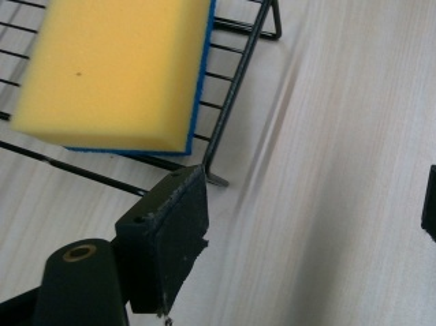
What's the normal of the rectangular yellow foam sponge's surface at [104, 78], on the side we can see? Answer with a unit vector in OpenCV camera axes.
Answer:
(-0.27, -0.22, -0.94)
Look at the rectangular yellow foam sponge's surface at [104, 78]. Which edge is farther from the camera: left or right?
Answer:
The left edge.
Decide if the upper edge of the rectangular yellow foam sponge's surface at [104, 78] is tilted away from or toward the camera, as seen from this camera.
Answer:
Away from the camera.
